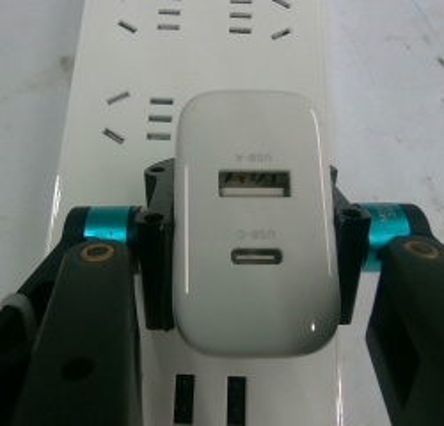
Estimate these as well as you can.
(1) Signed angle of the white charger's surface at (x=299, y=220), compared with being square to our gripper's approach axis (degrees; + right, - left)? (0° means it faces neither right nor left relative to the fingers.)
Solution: -2
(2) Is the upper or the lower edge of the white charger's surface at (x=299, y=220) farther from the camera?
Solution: Upper.
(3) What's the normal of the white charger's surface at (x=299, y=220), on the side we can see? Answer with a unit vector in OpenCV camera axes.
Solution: x=0.02, y=-0.29, z=-0.96
